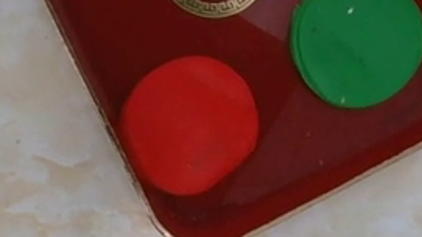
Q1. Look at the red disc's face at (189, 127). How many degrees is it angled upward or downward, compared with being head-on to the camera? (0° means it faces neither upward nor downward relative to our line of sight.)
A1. 6 deg upward.

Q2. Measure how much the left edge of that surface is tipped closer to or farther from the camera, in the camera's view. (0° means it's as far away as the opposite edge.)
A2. 14 deg closer to the camera.

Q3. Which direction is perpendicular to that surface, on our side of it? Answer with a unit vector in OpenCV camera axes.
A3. (0.26, -0.12, -0.96)

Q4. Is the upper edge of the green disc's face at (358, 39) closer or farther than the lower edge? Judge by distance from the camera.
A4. Farther.

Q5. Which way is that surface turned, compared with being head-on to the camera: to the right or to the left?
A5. To the right.

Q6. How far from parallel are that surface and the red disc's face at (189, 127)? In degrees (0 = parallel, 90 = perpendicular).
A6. 2 deg.

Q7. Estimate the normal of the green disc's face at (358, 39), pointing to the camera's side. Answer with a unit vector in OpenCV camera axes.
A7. (0.24, -0.10, -0.97)

